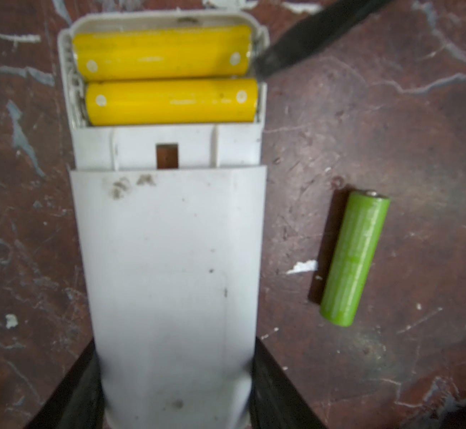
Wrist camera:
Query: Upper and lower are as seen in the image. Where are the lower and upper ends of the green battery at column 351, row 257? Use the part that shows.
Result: column 333, row 323 and column 369, row 190
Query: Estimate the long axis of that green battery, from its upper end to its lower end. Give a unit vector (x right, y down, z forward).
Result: x=-0.12, y=0.96, z=0.26
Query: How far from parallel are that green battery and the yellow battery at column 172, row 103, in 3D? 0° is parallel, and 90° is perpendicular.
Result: 86°.
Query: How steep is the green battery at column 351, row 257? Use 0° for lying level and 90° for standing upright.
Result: 1°.
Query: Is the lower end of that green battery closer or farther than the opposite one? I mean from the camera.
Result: Farther.
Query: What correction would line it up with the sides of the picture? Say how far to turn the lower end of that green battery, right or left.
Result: Turn it 15° right.
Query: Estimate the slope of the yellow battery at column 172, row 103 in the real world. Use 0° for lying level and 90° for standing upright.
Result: 1°.
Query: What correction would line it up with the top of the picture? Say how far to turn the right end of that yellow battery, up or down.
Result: Turn it 1° down.
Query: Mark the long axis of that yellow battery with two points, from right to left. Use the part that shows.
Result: column 257, row 101 and column 85, row 104
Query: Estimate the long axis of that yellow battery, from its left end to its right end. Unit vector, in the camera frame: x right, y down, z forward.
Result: x=0.98, y=-0.01, z=0.20
